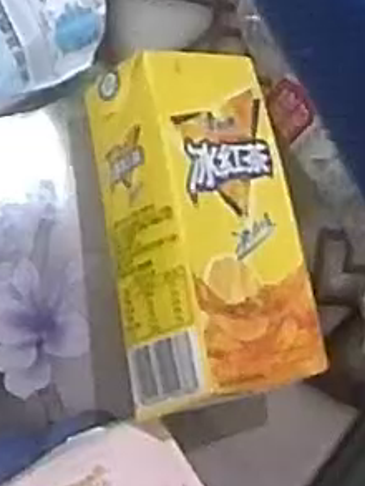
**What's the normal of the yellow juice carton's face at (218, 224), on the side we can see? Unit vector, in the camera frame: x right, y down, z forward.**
x=0.64, y=-0.29, z=-0.71

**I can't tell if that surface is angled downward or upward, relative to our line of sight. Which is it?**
upward

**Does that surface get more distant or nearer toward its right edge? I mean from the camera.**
more distant

